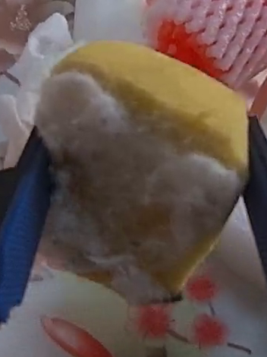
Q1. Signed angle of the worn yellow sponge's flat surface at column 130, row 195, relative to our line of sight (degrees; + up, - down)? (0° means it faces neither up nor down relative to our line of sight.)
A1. -22

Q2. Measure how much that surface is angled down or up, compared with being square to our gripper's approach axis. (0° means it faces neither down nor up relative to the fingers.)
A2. 15 degrees up

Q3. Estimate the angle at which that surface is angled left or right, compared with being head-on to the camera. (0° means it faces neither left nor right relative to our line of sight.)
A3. 16 degrees left

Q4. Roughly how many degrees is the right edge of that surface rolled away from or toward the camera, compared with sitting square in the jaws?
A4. 14 degrees toward

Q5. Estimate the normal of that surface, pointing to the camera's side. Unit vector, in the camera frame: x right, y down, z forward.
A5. x=-0.25, y=0.33, z=-0.91

